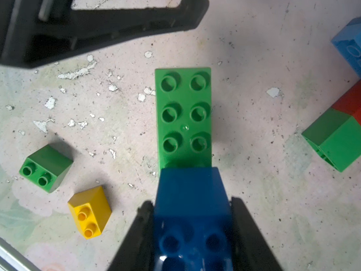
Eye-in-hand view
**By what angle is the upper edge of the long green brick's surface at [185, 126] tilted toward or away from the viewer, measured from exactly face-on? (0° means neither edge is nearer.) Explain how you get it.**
Normal (right, down, forward): (0.00, 0.28, -0.96)
Result: Toward by 14°.

